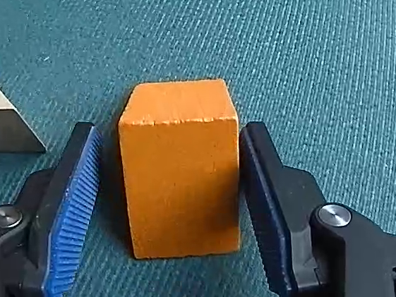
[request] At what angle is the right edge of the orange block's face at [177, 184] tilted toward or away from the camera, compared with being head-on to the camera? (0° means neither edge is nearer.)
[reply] 1° away from the camera
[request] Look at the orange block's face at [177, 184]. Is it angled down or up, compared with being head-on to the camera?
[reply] down
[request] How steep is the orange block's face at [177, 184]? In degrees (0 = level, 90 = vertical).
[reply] 43°
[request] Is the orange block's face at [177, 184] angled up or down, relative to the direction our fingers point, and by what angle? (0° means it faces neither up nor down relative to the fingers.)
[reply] 12° up
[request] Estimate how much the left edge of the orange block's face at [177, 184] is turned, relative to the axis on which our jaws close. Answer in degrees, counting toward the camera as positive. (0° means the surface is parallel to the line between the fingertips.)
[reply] 1
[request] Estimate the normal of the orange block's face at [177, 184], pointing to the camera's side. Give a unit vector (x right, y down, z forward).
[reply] x=0.07, y=0.33, z=-0.94
